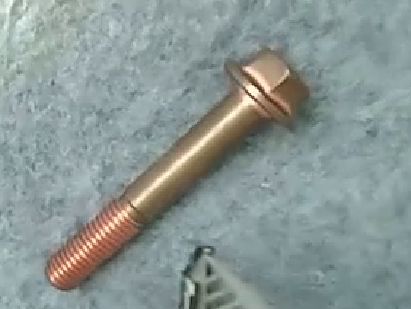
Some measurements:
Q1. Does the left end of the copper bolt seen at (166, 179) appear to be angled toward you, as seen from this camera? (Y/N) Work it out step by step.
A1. Ends: left (52, 284); right (291, 64)
Axis, right to left (right, down, forward): [-0.72, 0.69, 0.13]
Result: N

